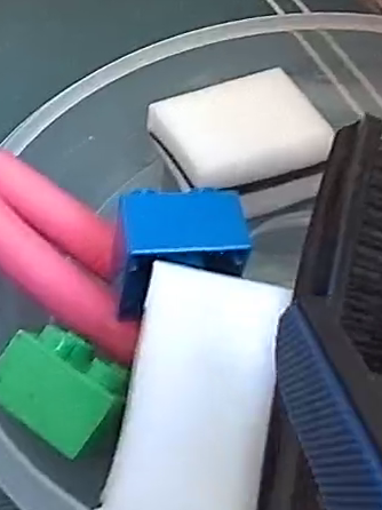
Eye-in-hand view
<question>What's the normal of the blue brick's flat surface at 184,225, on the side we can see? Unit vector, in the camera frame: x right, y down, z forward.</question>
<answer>[0.20, -0.57, -0.80]</answer>
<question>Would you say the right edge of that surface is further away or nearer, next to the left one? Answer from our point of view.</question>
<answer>further away</answer>
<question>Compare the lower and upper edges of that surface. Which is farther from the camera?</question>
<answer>the upper edge</answer>
